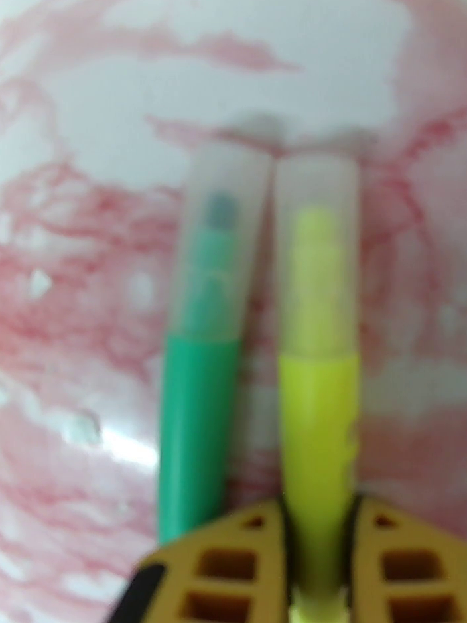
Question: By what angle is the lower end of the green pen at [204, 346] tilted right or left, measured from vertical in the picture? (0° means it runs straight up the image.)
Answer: 8 deg left

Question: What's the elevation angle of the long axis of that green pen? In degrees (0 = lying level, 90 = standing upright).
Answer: 11 deg

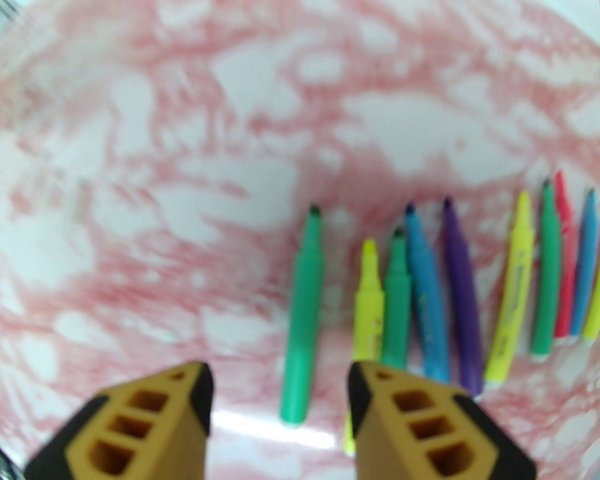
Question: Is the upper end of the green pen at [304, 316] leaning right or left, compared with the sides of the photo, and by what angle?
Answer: 6 deg right

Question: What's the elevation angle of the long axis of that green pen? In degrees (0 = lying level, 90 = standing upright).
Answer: 4 deg

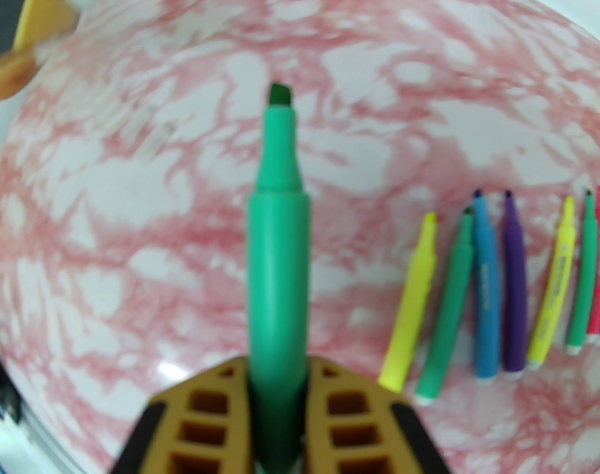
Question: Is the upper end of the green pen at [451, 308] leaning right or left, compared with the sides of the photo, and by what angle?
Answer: 13 deg right

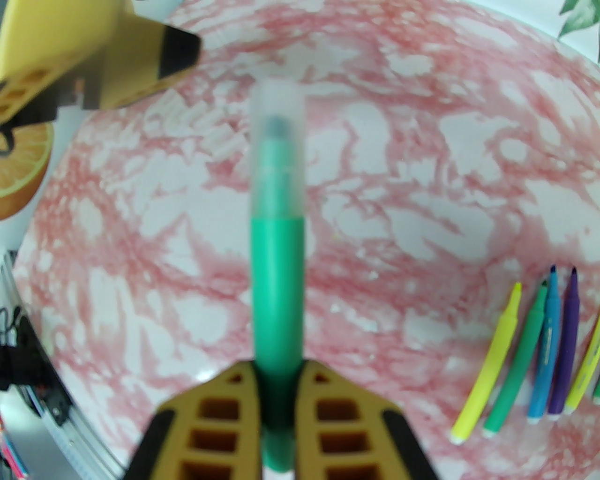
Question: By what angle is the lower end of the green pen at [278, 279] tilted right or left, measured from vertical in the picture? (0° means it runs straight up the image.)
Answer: 0 deg

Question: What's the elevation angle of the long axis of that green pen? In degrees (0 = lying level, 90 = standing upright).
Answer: 23 deg

